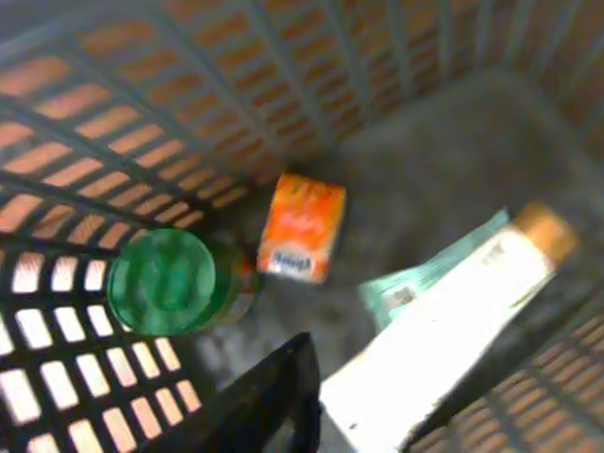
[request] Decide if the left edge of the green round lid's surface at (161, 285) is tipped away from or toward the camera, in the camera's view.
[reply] Away.
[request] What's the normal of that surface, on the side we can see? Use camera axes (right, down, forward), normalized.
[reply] (-0.27, -0.13, -0.95)
